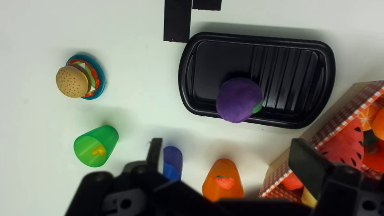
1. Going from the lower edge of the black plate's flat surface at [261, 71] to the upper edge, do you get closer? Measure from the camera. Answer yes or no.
yes
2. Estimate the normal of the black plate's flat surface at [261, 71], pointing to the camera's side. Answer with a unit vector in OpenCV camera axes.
(-0.19, 0.34, -0.92)
